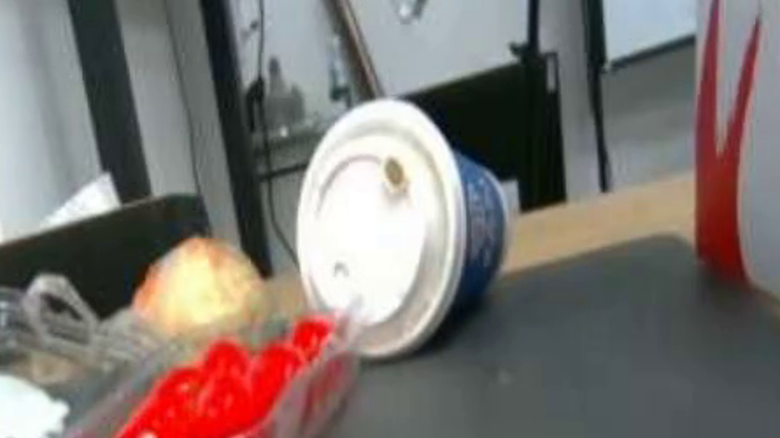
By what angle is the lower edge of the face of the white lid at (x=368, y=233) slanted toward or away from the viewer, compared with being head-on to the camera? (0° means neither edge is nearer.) 7 deg toward the viewer
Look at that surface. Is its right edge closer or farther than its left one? closer
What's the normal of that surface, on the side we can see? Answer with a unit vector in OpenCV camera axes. [-0.41, -0.12, -0.91]
